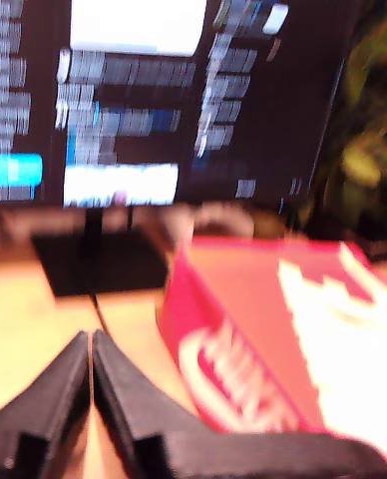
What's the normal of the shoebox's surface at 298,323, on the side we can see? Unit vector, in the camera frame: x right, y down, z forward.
x=0.25, y=-0.84, z=-0.49

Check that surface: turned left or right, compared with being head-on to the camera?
Right

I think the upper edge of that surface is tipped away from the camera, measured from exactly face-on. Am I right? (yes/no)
Yes

